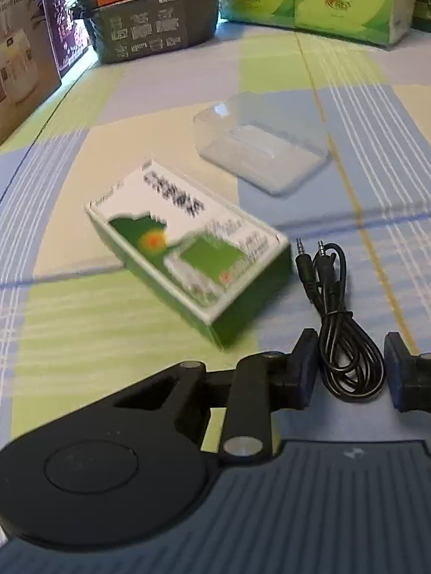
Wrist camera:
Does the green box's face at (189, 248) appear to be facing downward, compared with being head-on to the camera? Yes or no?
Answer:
No.
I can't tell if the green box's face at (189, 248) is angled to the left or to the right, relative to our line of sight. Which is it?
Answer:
To the left.
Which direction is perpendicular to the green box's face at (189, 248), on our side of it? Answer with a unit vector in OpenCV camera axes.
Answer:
(-0.20, -0.52, -0.83)
